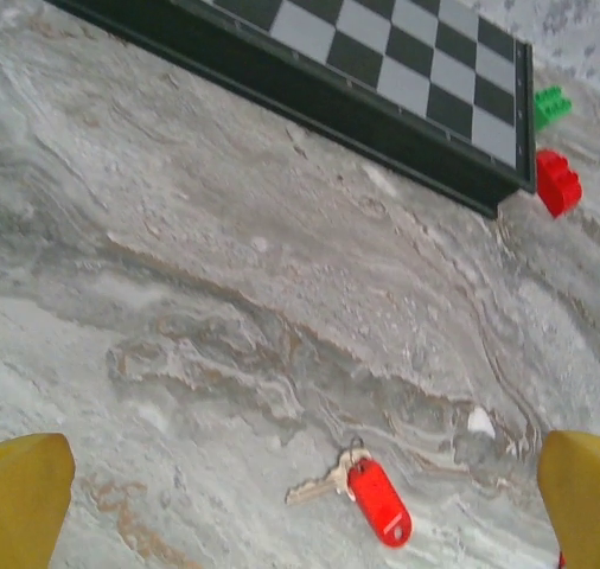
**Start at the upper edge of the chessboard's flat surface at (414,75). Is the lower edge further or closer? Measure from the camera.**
closer

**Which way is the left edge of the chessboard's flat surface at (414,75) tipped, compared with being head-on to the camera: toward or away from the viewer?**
toward the viewer

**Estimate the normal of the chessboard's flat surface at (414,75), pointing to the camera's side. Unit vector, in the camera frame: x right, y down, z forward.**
(0.37, -0.37, -0.85)

